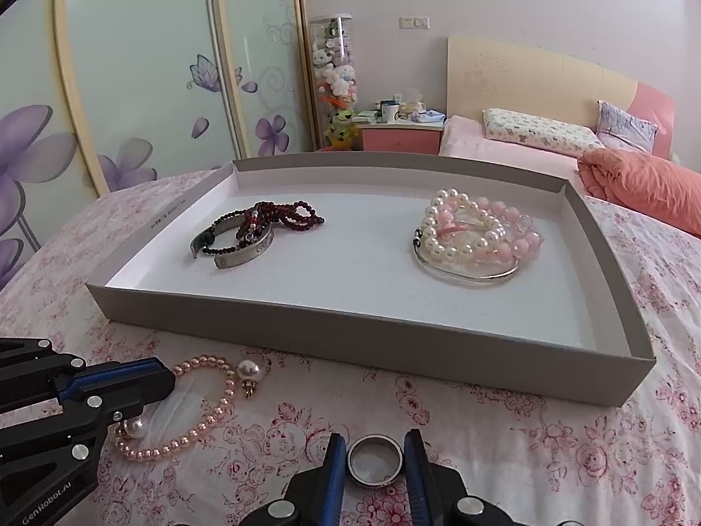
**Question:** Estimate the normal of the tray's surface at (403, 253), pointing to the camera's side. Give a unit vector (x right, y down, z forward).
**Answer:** (-0.11, -0.79, -0.60)

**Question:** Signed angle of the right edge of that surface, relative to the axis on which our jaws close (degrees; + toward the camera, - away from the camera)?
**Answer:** 4

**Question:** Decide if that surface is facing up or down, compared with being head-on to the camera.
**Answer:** up

